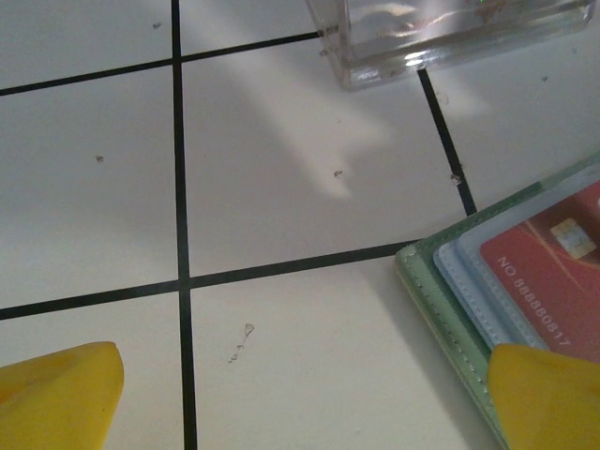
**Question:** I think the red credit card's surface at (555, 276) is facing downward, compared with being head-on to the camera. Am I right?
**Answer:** No

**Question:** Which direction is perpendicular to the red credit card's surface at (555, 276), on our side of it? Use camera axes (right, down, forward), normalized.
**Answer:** (-0.08, -0.38, -0.92)

